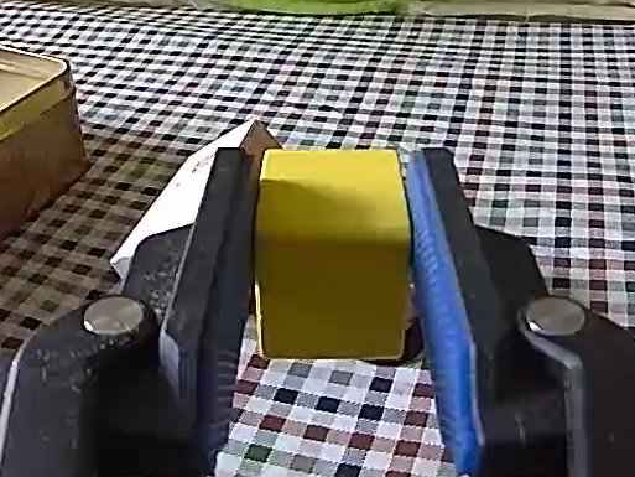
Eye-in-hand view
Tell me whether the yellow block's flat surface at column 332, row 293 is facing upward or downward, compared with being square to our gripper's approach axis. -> down
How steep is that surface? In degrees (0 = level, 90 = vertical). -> 83 degrees
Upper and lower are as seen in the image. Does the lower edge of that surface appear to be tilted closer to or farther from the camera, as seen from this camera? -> farther
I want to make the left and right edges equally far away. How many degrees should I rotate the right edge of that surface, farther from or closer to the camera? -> turn it 7 degrees farther from the camera
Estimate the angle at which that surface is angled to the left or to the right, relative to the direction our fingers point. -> 5 degrees left
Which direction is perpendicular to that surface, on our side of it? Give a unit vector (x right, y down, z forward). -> x=-0.10, y=0.70, z=-0.71
